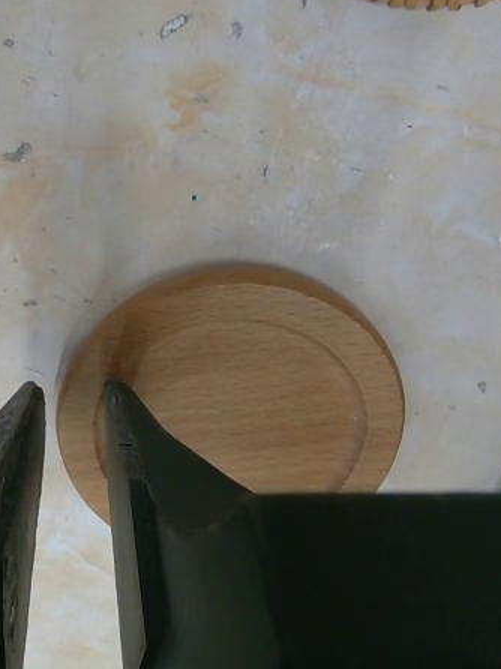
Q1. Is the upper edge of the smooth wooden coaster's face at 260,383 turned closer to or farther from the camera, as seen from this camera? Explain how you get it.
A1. Normal (right, down, forward): (0.13, 0.46, -0.88)
Result: closer to the camera

